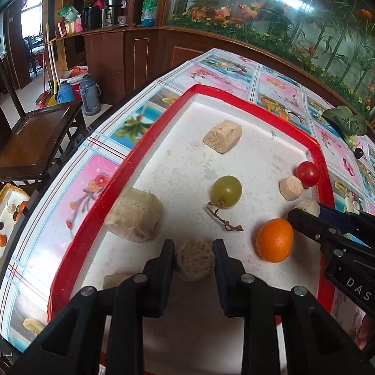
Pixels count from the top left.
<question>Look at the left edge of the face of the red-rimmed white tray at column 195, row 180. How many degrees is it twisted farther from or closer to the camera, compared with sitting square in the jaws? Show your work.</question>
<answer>Normal (right, down, forward): x=0.15, y=-0.52, z=-0.84
Line between the fingertips: x=1.00, y=0.01, z=-0.02
Result: closer to the camera by 9 deg</answer>
